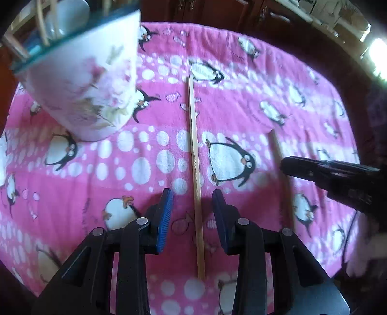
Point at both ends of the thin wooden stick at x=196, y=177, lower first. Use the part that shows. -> x=201, y=280 and x=189, y=74
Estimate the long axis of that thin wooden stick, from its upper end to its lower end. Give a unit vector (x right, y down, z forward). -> (0.05, 0.91, -0.41)
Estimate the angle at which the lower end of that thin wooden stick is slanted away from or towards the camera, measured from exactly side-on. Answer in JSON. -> {"direction": "towards", "degrees": 28}
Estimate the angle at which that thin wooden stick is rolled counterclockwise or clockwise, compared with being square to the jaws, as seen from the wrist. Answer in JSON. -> {"direction": "counterclockwise", "degrees": 3}
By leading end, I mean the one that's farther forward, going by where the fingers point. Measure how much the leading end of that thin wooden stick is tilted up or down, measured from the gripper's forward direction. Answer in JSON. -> {"direction": "up", "degrees": 51}
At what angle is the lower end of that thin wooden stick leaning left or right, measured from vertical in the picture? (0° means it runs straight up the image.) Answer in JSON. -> {"direction": "right", "degrees": 3}
